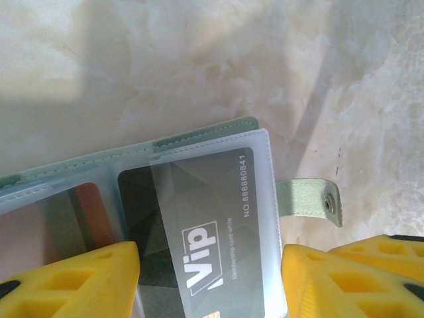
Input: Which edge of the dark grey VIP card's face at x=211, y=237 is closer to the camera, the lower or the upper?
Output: Upper
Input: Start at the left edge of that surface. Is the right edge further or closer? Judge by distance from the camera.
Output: Further
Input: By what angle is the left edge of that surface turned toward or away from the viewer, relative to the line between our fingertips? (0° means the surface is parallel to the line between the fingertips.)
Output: 25° toward
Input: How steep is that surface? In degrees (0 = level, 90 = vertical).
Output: 12°
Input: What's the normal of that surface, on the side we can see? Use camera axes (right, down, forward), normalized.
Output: x=0.43, y=0.15, z=-0.89
